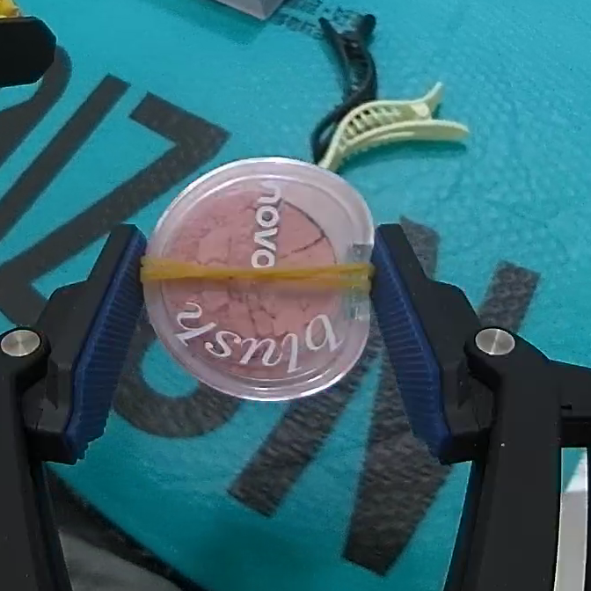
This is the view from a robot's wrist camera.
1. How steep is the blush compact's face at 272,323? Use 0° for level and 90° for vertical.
11°
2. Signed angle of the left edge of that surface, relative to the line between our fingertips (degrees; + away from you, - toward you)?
2
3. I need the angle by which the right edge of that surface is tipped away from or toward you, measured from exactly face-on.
0°
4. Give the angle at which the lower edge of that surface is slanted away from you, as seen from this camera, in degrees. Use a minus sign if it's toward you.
-5
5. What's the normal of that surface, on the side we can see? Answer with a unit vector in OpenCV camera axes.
(0.04, -0.15, -0.99)
